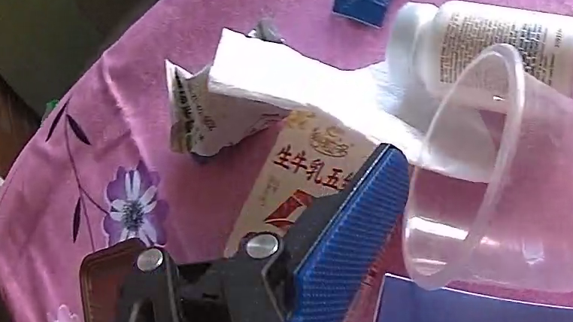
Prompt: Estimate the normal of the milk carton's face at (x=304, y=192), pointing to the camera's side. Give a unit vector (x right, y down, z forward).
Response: x=-0.46, y=-0.38, z=-0.80

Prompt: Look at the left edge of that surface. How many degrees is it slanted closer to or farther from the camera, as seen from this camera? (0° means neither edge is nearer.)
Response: Farther by 28°

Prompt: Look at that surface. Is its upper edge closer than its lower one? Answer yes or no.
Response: No

